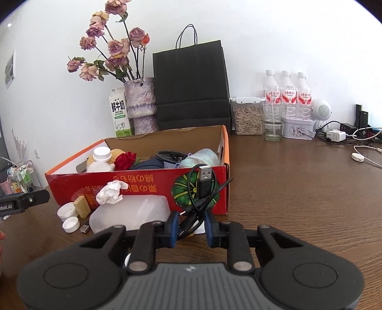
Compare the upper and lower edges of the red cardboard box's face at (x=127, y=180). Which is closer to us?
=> upper
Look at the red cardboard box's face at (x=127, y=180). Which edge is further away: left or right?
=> left
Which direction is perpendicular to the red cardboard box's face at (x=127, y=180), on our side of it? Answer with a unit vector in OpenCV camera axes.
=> (-0.15, 0.39, -0.91)
